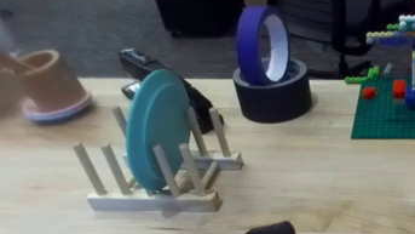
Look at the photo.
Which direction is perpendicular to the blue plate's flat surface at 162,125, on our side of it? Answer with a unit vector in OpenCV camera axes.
[0.91, 0.10, -0.40]

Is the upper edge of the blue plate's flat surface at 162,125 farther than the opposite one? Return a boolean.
false

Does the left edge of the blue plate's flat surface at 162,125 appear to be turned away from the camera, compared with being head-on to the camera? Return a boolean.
false

